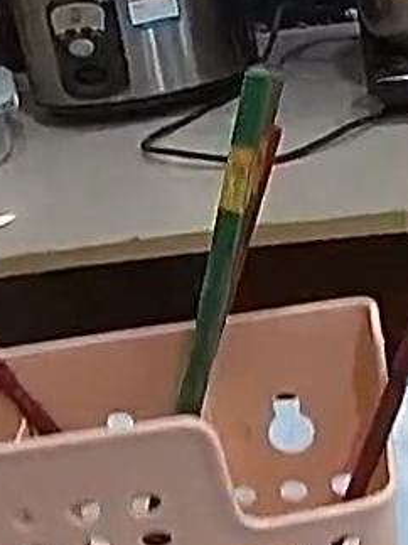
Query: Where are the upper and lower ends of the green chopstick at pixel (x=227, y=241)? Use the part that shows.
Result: (x=264, y=66) and (x=189, y=416)
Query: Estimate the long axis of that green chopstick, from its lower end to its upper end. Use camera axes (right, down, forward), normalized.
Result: x=0.19, y=-0.91, z=-0.38
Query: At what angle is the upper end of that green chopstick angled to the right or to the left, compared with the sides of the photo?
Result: 12 degrees to the right.
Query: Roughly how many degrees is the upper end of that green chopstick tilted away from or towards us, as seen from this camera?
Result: 21 degrees towards us.
